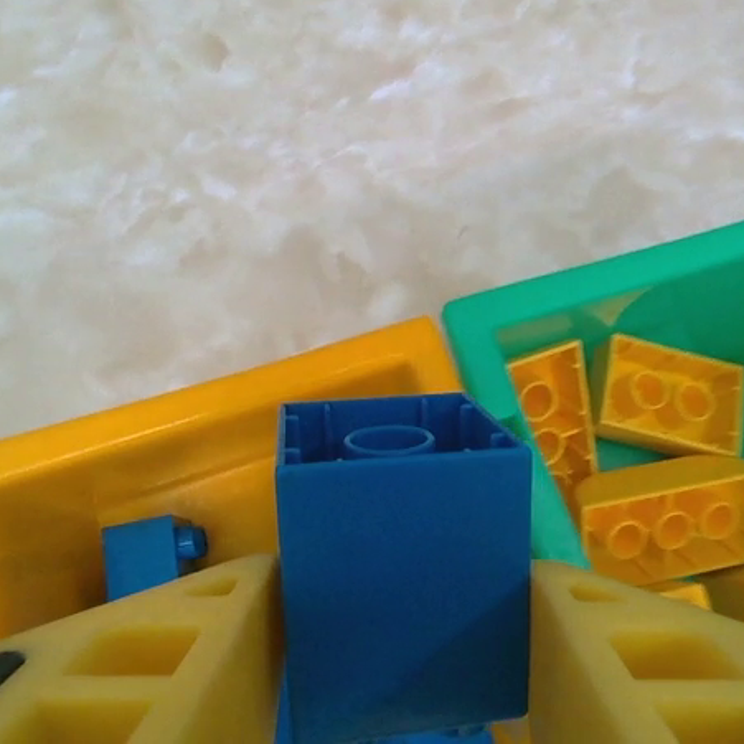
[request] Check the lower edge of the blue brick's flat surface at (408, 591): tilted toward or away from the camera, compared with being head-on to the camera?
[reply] away from the camera
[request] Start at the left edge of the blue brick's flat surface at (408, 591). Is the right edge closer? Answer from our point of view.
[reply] no
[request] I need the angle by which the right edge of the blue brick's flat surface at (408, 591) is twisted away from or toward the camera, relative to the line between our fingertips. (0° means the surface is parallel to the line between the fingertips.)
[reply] away from the camera by 8 deg
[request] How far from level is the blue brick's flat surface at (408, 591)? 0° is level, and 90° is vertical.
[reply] 24 deg
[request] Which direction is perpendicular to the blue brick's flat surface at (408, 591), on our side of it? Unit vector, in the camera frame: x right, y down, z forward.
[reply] x=0.09, y=0.16, z=-0.98
